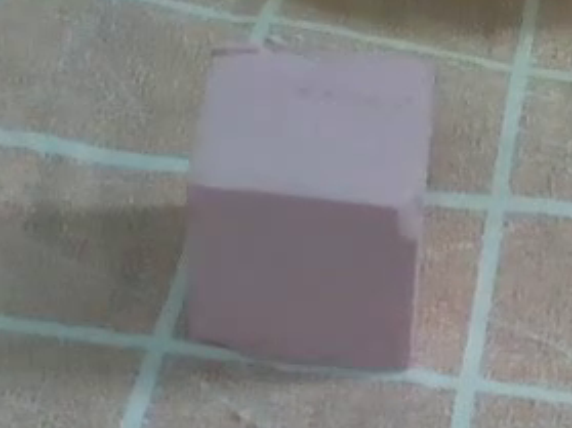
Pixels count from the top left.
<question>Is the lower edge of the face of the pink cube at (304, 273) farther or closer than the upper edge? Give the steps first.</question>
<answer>Normal (right, down, forward): x=-0.19, y=0.68, z=-0.71
Result: Farther</answer>
